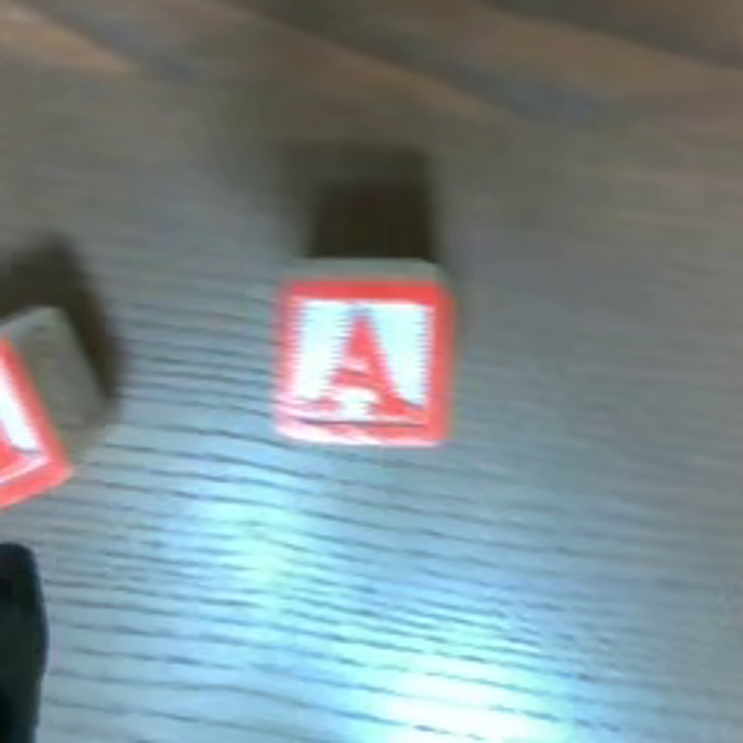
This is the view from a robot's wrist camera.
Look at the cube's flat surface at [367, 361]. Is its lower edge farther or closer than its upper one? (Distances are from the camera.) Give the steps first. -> Normal (right, down, forward): (-0.04, 0.23, -0.97)
Result: Farther
